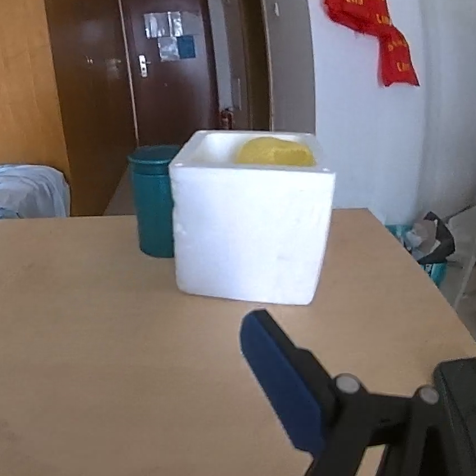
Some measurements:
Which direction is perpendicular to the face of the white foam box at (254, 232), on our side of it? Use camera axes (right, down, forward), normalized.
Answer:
(-0.02, 0.49, -0.87)
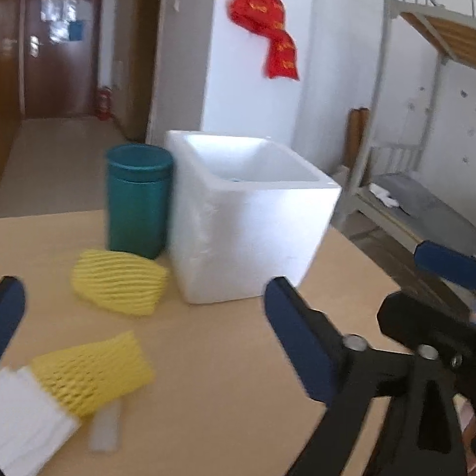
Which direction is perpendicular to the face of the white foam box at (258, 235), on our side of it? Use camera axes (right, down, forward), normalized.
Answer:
(0.38, 0.60, -0.71)
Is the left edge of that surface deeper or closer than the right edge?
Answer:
Closer
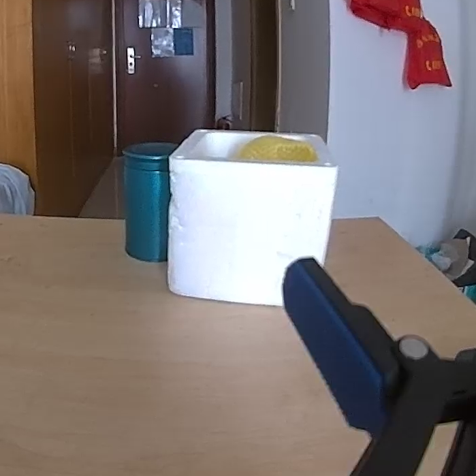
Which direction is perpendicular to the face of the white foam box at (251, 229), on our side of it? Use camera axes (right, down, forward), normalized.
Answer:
(-0.01, 0.41, -0.91)
